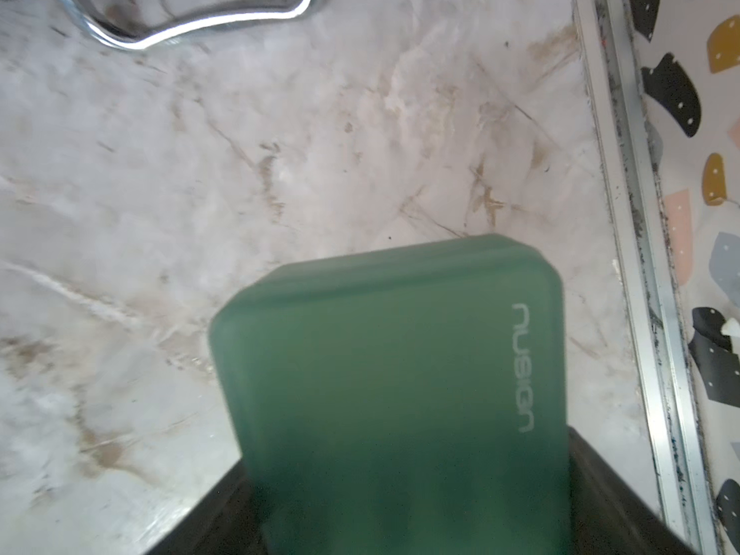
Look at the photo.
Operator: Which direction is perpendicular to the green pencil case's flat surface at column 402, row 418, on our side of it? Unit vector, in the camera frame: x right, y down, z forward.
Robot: x=-0.12, y=0.25, z=-0.96
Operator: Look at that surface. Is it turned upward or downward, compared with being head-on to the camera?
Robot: down
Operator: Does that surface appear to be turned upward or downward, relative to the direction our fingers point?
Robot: up
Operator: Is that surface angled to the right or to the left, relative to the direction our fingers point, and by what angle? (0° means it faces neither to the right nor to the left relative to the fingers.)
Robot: 3 degrees right
